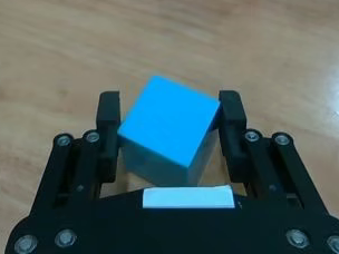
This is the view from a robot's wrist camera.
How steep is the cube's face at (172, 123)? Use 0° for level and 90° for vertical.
4°
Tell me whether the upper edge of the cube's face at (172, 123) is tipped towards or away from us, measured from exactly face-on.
away
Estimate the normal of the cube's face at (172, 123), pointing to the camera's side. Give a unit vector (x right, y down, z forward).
x=-0.02, y=-0.50, z=-0.87
